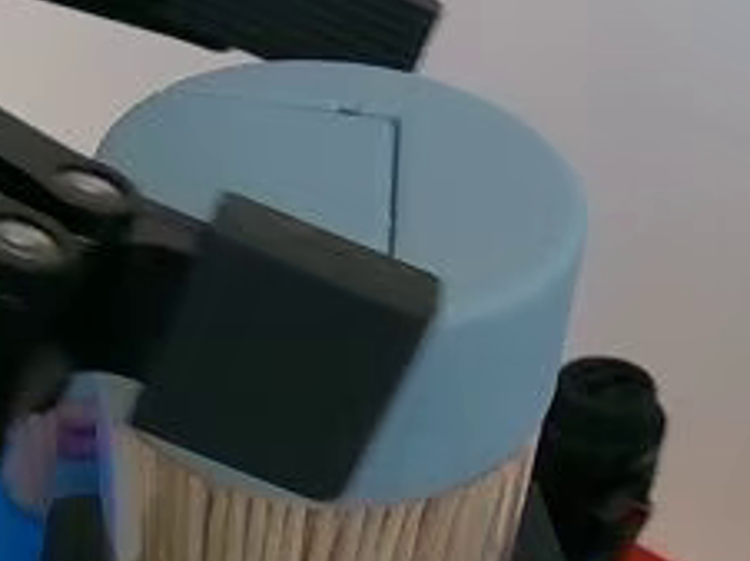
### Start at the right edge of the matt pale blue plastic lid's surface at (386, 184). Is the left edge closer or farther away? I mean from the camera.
closer

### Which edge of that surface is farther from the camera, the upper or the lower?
the upper edge

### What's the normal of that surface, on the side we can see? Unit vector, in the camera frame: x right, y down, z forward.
[0.16, -0.78, -0.60]

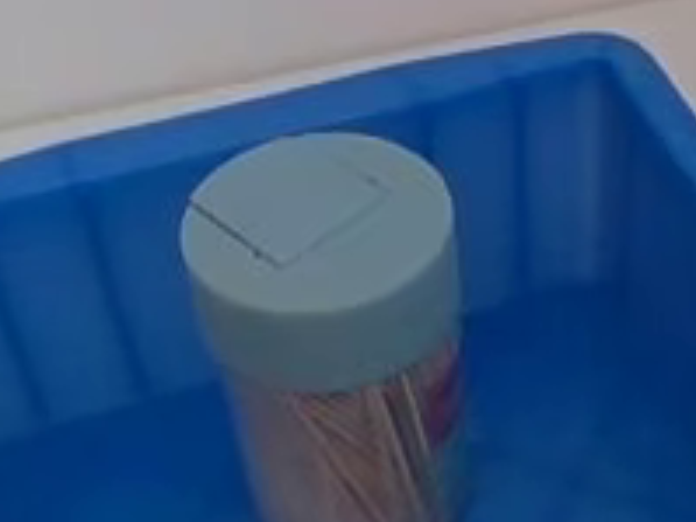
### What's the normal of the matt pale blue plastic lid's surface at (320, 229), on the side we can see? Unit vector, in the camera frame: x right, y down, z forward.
[-0.06, -0.70, -0.71]

